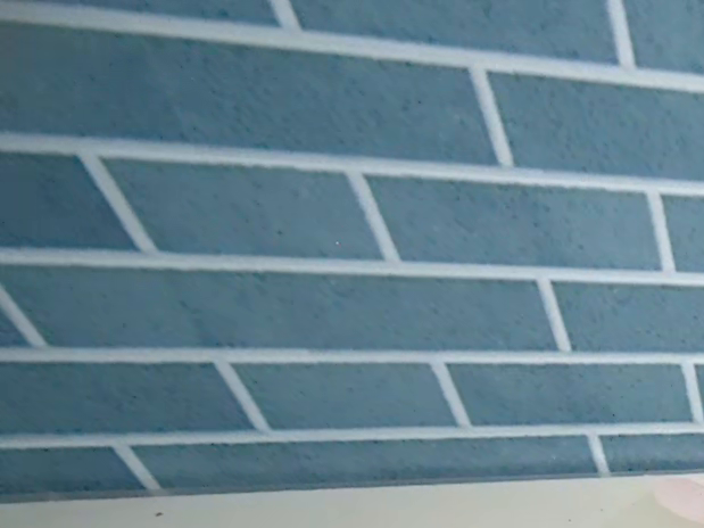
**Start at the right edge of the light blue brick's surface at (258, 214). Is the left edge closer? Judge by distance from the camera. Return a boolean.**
False

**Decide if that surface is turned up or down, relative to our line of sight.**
Down

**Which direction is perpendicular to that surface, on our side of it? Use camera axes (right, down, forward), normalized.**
[-0.24, 0.43, -0.87]

